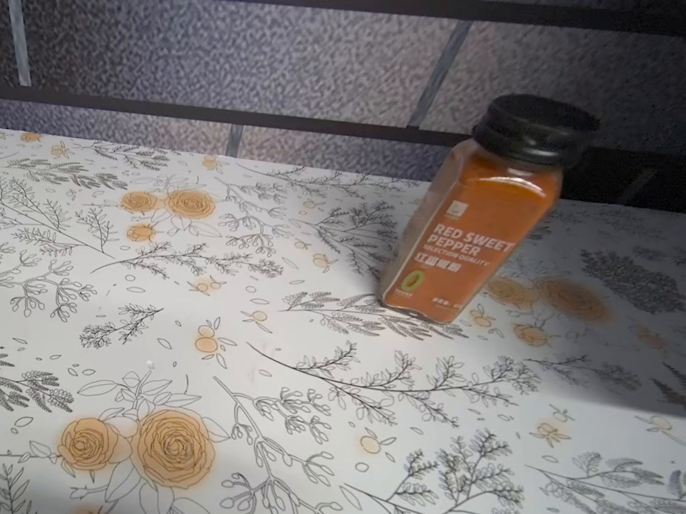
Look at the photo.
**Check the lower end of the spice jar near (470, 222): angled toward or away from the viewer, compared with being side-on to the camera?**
away

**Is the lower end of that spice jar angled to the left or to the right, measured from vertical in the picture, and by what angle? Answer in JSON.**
{"direction": "left", "degrees": 37}

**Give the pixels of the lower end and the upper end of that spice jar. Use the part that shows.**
(401, 313) and (561, 102)

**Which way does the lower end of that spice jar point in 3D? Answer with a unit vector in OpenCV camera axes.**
x=-0.39, y=0.79, z=0.47

